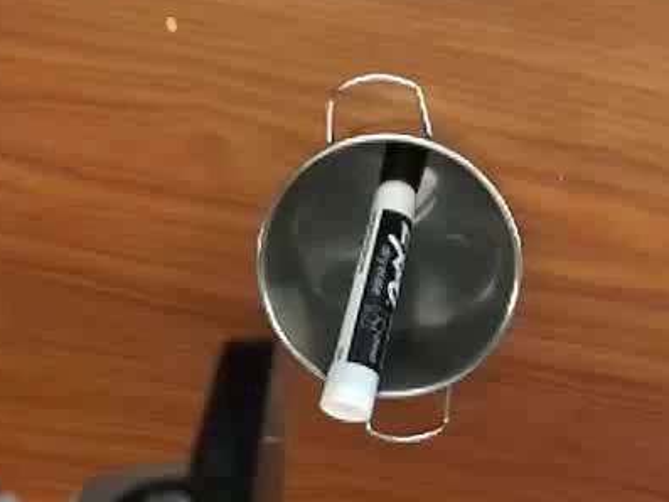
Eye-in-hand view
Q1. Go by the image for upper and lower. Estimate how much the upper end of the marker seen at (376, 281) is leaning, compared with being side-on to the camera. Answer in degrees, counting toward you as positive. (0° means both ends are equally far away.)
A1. -29

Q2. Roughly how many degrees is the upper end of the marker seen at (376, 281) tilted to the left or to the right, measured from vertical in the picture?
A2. right by 13 degrees

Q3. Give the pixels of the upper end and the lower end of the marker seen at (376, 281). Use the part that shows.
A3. (408, 143) and (343, 421)

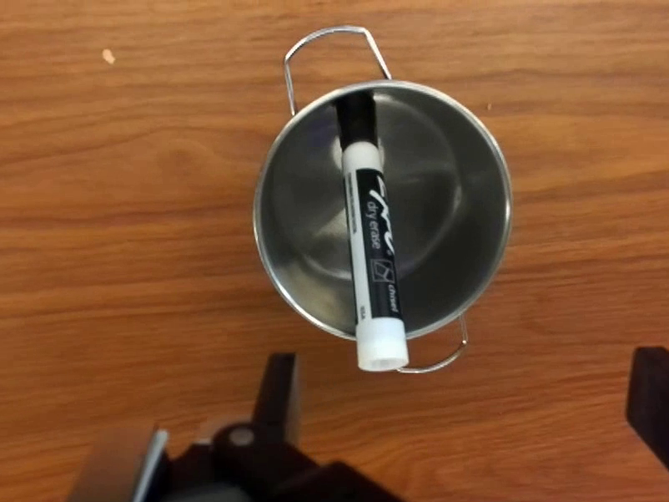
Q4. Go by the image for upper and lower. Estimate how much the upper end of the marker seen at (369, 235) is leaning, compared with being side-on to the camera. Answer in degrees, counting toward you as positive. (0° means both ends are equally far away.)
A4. -34

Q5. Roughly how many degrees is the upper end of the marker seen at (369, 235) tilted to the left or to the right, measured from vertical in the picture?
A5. left by 6 degrees

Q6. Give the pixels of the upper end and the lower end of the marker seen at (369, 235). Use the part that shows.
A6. (353, 92) and (384, 371)

